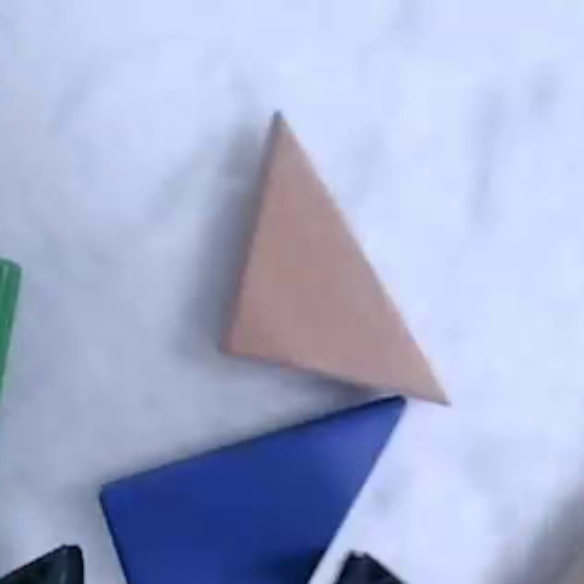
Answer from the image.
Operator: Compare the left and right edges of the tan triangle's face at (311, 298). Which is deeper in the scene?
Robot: Right
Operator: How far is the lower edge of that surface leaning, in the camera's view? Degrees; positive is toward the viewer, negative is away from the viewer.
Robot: 0
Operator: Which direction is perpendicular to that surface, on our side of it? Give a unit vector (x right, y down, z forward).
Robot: (0.20, -0.02, -0.98)
